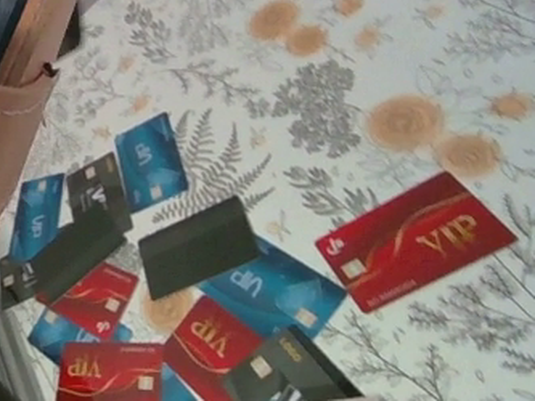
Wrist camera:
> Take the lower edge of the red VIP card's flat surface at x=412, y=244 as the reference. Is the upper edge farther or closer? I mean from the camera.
farther
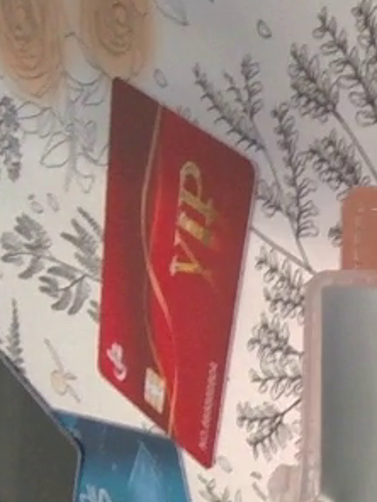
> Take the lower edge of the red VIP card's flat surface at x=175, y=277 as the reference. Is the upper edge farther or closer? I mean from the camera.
closer
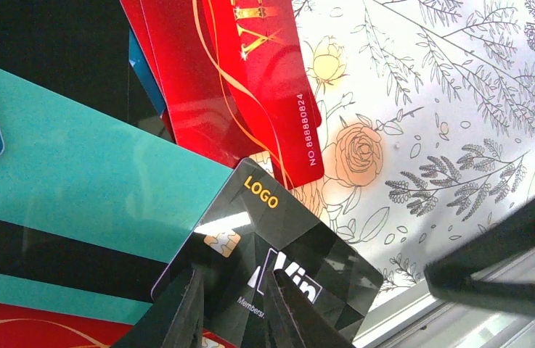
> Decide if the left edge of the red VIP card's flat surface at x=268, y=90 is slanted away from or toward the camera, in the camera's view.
toward
